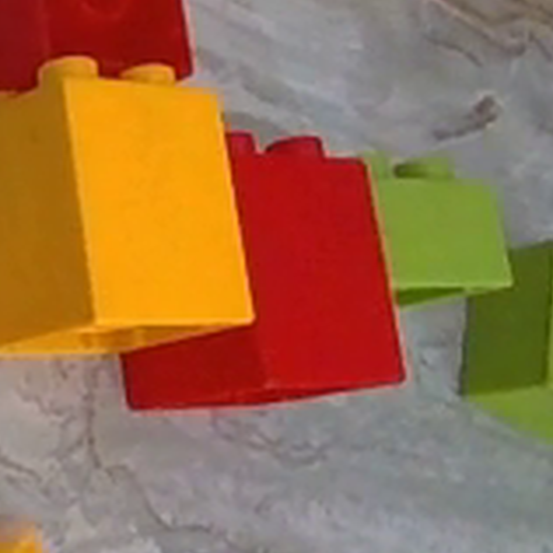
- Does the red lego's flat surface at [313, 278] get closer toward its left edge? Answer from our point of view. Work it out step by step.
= Normal (right, down, forward): x=0.69, y=-0.21, z=-0.69
Result: yep
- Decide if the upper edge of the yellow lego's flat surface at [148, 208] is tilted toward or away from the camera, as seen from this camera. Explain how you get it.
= Normal (right, down, forward): x=0.71, y=-0.21, z=-0.68
Result: away from the camera
